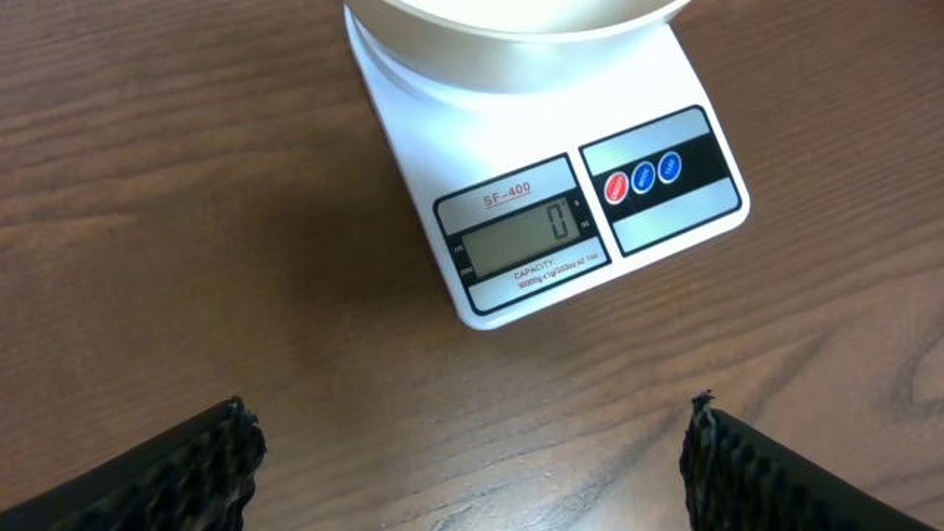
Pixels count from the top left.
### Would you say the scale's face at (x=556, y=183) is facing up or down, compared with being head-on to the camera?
Up

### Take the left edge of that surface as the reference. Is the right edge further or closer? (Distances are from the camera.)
Further

